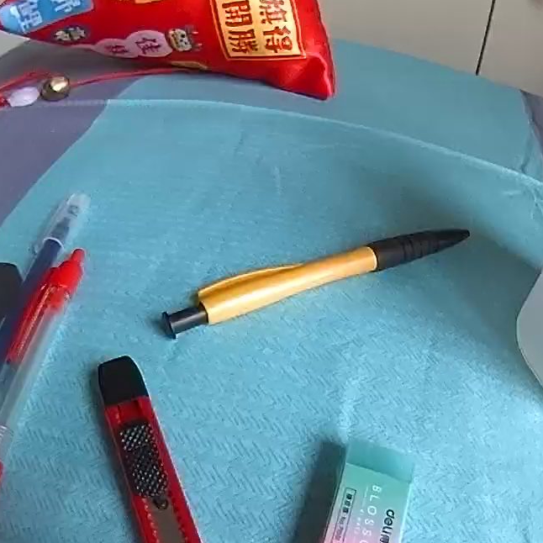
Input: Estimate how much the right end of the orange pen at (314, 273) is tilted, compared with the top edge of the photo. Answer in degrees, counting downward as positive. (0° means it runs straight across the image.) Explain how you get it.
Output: Ends: right (468, 234); left (161, 323)
Result: -16
